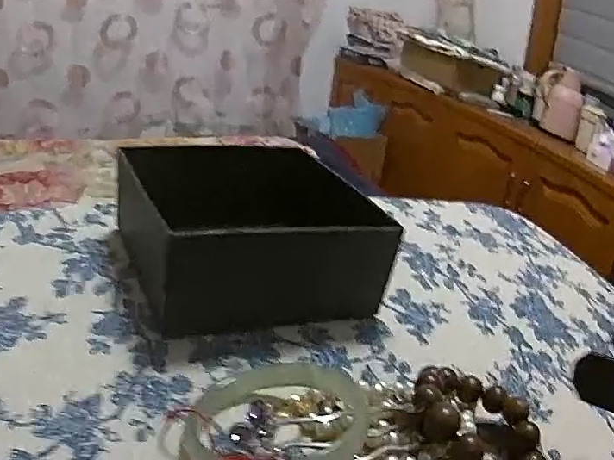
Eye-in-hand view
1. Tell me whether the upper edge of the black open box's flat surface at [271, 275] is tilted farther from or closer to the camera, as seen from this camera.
closer
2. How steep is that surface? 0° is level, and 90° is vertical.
90 deg
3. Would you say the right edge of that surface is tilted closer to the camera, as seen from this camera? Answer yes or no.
no
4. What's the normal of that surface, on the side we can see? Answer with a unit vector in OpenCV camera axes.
[0.45, 0.46, -0.77]
